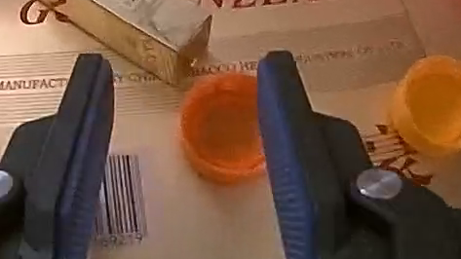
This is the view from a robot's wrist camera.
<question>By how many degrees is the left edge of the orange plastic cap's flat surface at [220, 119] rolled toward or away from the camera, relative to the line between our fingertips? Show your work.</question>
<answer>Normal (right, down, forward): [0.34, 0.04, -0.94]
Line between the fingertips: [1.00, -0.01, 0.08]
Result: 15° toward the camera.</answer>
